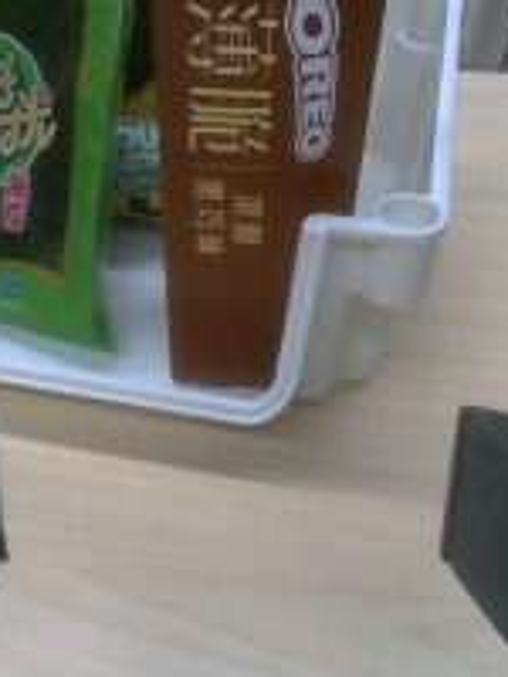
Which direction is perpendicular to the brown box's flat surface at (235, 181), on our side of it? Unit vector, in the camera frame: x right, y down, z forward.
[-0.10, 0.63, -0.77]
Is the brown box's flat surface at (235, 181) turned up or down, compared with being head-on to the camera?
Down.
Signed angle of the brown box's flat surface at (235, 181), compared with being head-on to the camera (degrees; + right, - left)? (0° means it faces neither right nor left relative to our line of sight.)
-8
